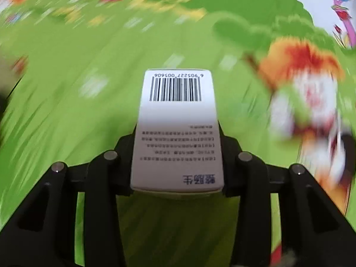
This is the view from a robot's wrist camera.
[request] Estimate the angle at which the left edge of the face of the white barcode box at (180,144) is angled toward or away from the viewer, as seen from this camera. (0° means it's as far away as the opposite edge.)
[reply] 1 degree away
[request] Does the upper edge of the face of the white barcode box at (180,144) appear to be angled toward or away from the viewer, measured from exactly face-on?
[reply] away
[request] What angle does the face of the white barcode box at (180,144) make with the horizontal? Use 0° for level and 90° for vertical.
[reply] 5 degrees
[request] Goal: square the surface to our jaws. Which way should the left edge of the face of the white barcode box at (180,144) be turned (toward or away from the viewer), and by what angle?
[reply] turn it 2 degrees toward the viewer
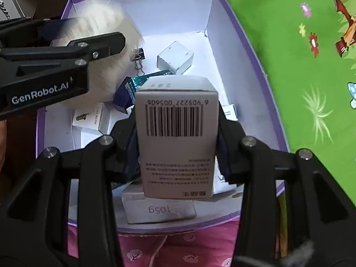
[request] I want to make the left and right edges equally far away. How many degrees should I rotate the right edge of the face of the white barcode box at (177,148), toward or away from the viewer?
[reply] turn it 2 degrees away from the viewer
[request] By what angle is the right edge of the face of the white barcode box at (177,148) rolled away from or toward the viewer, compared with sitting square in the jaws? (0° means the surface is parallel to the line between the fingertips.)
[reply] 1 degree toward
